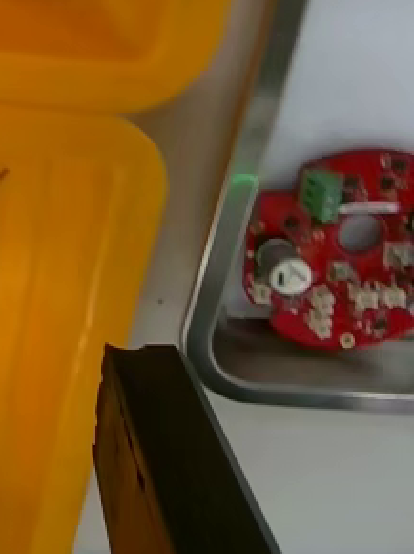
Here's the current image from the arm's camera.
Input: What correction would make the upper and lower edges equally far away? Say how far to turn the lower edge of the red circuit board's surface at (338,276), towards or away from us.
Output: turn it towards us by 33 deg
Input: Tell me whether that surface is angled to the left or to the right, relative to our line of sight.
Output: right
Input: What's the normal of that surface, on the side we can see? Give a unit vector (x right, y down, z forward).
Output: x=0.30, y=0.50, z=-0.81
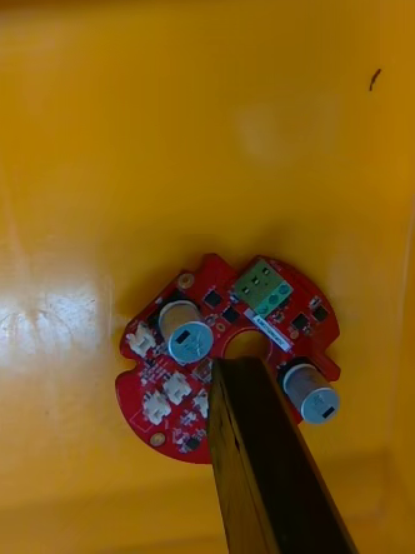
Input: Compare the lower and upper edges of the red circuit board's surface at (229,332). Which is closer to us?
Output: upper
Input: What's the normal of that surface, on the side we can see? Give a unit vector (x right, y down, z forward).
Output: x=0.34, y=0.46, z=-0.82
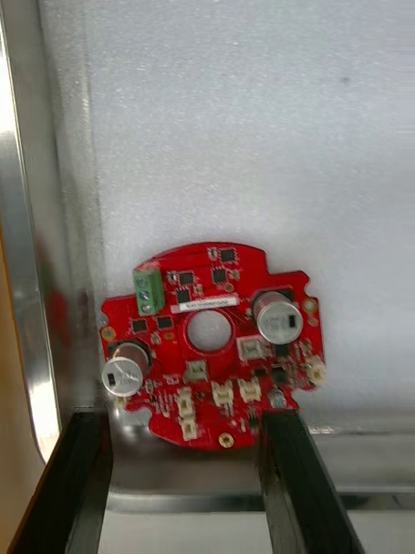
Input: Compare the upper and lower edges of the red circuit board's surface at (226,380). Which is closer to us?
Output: upper
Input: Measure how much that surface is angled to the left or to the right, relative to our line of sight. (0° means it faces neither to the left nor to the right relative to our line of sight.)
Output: right by 4 deg
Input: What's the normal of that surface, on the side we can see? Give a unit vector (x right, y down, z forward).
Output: x=0.02, y=0.18, z=-0.98
